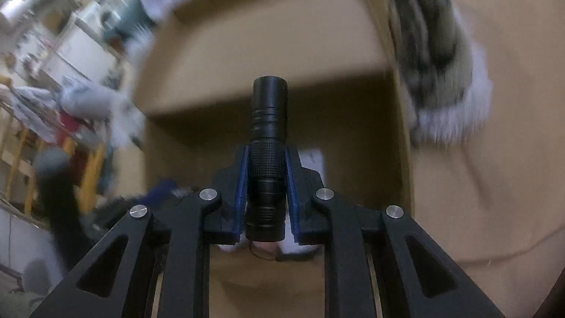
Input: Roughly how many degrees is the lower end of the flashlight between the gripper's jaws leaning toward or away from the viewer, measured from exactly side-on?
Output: 7° toward the viewer
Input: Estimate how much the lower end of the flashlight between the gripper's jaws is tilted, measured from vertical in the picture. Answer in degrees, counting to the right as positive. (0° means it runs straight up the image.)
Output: -2
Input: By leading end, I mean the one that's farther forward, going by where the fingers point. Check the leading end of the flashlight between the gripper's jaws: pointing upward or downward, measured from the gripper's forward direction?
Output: Upward
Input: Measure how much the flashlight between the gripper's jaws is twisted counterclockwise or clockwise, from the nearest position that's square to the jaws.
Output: 2° clockwise
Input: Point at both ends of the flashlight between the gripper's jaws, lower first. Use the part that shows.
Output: <265, 242> and <271, 76>
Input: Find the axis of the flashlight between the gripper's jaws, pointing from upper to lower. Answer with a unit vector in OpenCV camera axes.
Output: [-0.02, 0.99, -0.11]
